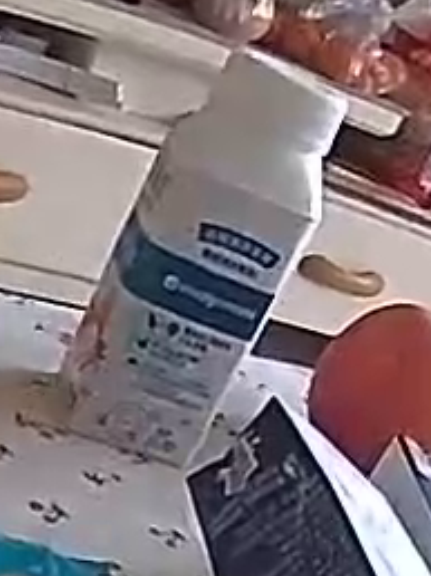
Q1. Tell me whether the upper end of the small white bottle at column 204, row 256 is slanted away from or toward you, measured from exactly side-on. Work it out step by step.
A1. Ends: upper column 292, row 66; lower column 114, row 448
Axis, lower to upper (right, down, forward): [0.43, -0.89, -0.19]
Result: toward me

